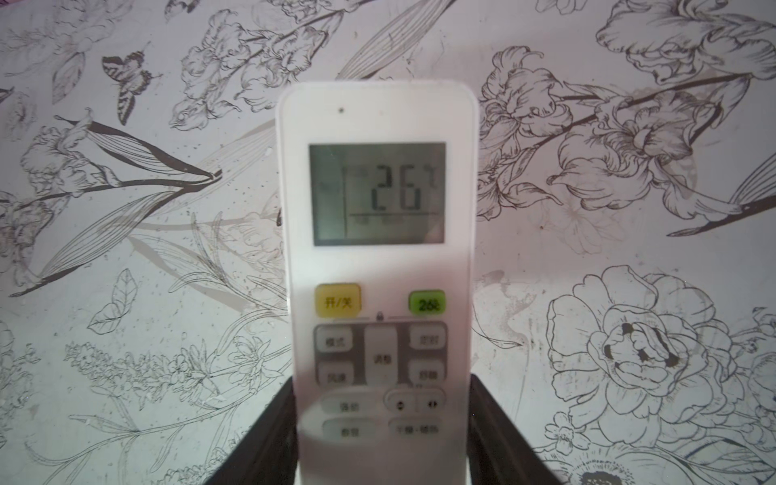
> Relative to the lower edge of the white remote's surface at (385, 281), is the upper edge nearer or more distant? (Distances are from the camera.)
nearer
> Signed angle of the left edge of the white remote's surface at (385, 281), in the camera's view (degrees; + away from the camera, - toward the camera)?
-2
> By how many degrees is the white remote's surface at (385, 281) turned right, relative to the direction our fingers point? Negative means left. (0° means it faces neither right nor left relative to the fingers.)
1
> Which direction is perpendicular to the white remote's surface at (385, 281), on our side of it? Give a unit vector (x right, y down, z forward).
(0.04, 0.14, -0.99)
